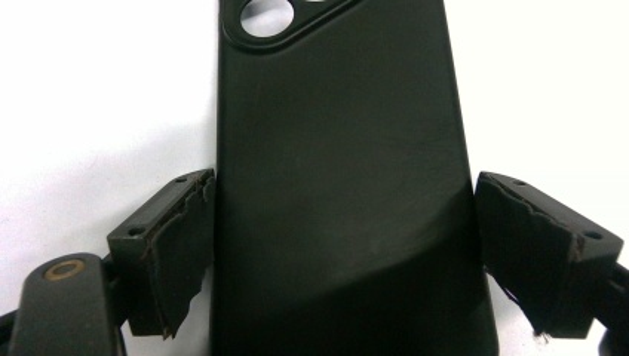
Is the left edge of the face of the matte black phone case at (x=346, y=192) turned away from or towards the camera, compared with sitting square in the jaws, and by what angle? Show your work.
Normal (right, down, forward): x=-0.05, y=-0.21, z=-0.98
Line between the fingertips: x=1.00, y=0.00, z=0.00
Result: 3° away
